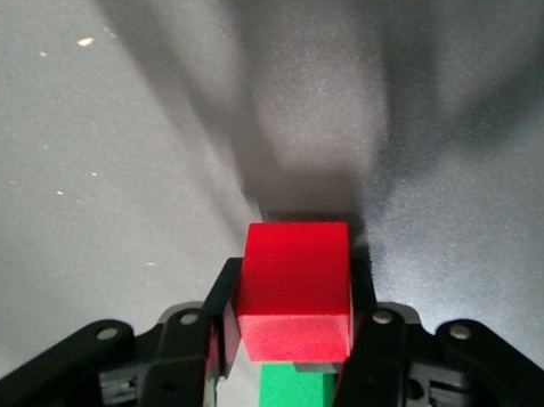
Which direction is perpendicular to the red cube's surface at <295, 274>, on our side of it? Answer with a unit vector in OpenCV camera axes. x=-0.07, y=-0.61, z=-0.79
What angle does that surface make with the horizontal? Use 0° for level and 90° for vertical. 88°
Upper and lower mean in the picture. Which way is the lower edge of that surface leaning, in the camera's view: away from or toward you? Toward
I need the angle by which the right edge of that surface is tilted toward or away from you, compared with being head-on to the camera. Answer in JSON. {"direction": "toward", "degrees": 2}
